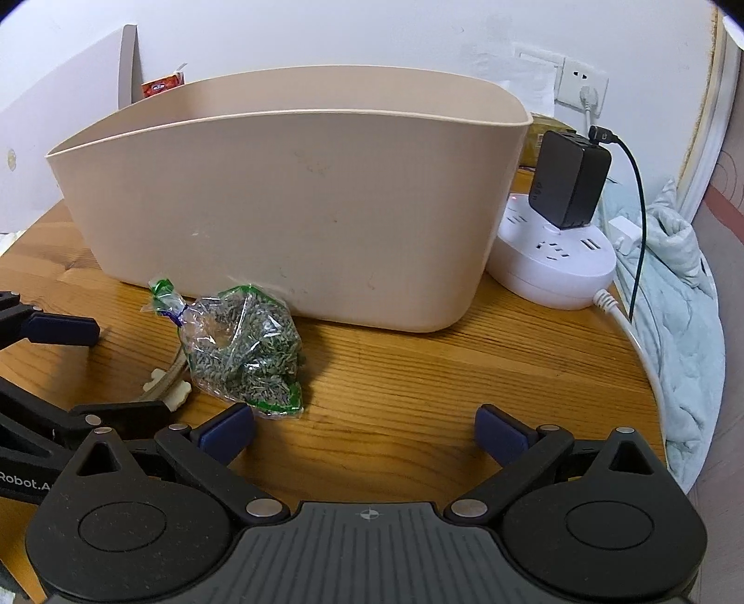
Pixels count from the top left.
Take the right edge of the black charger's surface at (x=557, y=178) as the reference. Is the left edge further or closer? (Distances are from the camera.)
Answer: Further
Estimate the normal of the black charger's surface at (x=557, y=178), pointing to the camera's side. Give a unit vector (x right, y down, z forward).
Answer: [-0.92, 0.25, -0.31]
